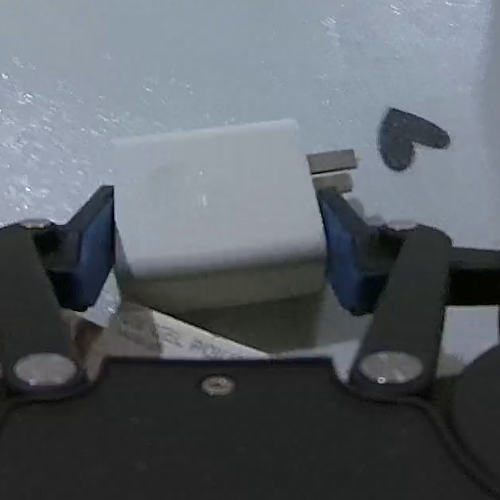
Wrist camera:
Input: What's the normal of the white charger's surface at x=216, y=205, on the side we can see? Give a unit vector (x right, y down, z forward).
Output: (-0.01, -0.41, -0.91)
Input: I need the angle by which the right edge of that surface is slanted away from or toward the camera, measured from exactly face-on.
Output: 4° toward the camera
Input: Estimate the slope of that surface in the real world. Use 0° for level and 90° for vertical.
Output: 1°
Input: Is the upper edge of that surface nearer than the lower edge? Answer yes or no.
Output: no
